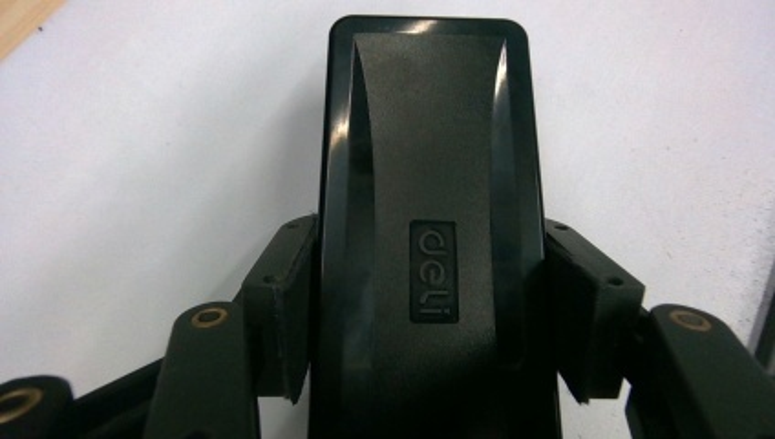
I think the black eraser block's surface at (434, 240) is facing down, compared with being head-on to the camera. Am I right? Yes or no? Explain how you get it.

Normal (right, down, forward): x=0.05, y=-0.20, z=-0.98
Result: no

